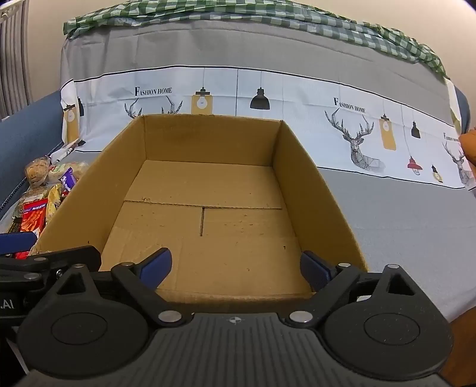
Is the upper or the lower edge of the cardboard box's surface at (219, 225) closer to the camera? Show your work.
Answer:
Normal (right, down, forward): x=0.09, y=-0.78, z=-0.62
Result: lower
